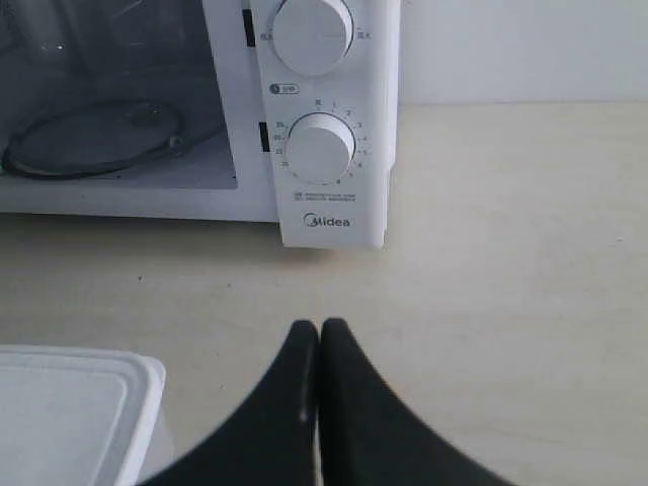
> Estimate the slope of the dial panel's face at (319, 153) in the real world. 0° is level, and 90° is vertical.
89°
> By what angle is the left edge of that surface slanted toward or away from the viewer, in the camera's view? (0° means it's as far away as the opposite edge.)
Away by 17°
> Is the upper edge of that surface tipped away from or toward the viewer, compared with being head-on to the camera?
Toward
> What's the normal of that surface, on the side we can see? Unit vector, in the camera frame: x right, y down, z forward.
x=-0.24, y=0.63, z=-0.74
